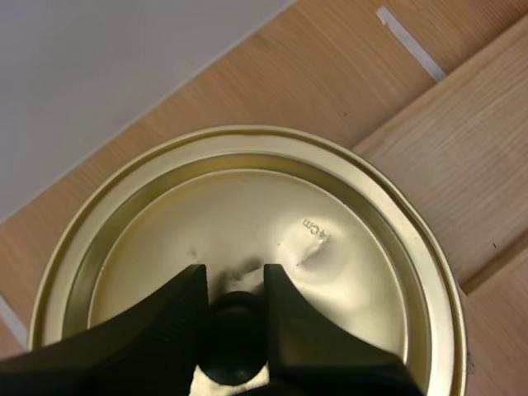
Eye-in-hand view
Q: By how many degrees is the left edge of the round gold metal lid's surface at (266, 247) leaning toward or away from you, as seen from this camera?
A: 5° away
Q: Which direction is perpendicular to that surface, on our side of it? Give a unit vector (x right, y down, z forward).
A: (-0.09, -0.08, -0.99)
